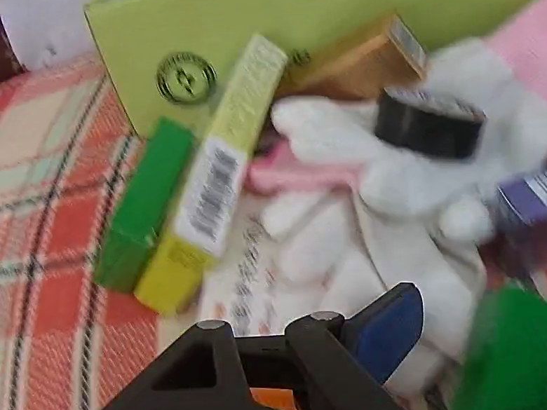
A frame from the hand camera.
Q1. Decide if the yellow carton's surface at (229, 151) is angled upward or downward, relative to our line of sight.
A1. Up

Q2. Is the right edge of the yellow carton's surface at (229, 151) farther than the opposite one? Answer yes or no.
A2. Yes

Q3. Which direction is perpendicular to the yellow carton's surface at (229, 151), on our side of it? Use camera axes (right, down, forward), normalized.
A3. x=0.41, y=-0.50, z=-0.76

